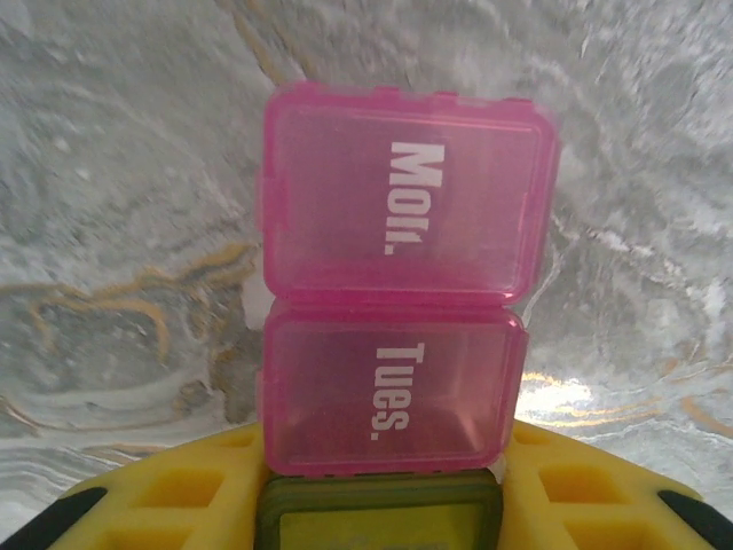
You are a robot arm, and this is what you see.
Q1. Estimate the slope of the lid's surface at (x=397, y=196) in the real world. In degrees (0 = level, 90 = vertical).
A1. 6 deg

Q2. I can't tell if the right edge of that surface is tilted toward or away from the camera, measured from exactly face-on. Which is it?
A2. away

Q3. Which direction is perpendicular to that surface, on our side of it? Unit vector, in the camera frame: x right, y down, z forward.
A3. [0.12, 0.28, -0.95]

